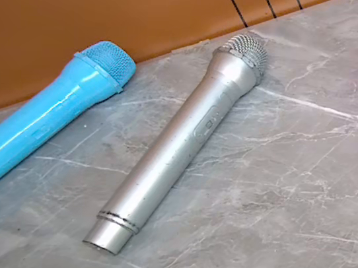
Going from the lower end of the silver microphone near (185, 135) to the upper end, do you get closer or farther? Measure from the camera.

farther

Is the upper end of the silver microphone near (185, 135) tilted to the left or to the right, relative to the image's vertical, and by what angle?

right by 36 degrees

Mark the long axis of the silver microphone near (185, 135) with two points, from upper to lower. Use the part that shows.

(257, 36) and (101, 249)

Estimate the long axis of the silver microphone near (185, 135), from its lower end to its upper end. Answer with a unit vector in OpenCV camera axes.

x=0.52, y=-0.79, z=0.31

